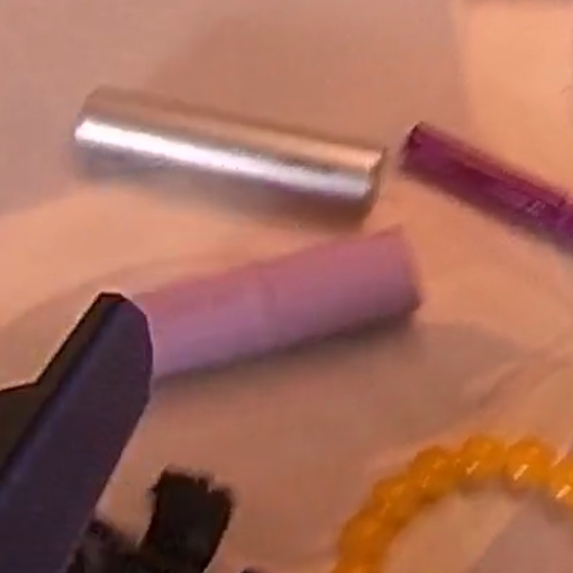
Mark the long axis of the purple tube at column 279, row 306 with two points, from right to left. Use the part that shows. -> column 416, row 266 and column 142, row 343
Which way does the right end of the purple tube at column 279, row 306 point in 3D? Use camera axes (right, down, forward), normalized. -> x=0.96, y=-0.28, z=-0.04
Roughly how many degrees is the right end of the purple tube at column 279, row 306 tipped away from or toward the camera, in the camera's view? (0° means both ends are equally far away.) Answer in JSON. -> {"direction": "toward", "degrees": 3}
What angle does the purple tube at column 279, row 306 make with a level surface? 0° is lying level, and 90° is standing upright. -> 1°.
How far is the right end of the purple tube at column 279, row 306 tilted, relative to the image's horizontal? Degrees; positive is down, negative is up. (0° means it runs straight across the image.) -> -16
